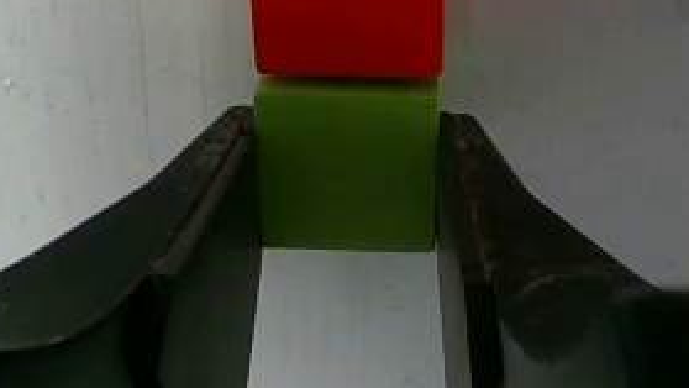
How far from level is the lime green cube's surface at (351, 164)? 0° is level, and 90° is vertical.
5 degrees
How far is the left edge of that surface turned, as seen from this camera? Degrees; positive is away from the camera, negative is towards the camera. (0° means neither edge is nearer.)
6
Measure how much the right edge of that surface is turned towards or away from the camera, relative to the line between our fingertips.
towards the camera by 3 degrees
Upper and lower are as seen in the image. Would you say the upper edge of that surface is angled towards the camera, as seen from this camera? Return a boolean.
true
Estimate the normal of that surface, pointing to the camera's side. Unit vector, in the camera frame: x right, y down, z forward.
[-0.10, 0.45, -0.89]
